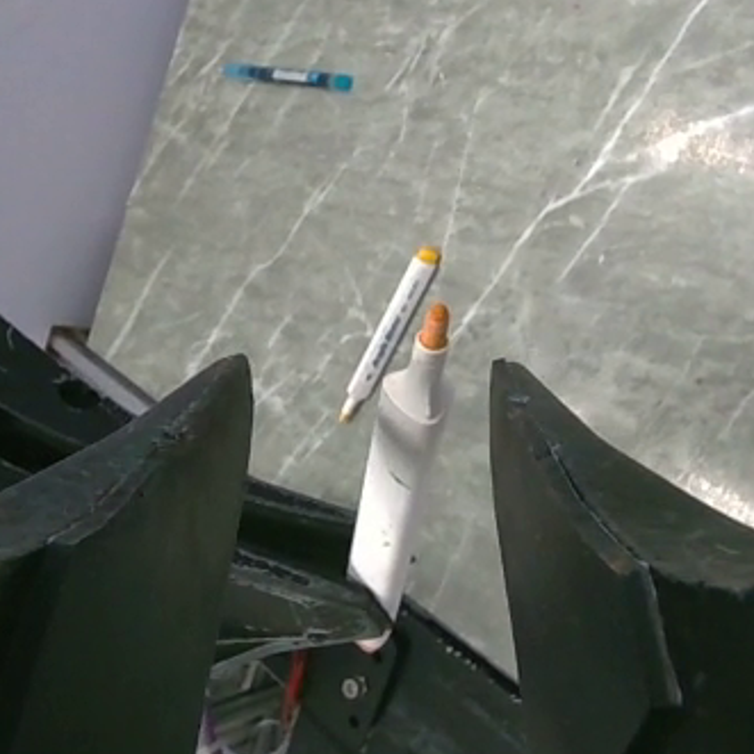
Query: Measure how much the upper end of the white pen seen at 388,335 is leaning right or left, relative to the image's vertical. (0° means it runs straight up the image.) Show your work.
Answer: Ends: upper 433,248; lower 343,422
Result: right by 27 degrees
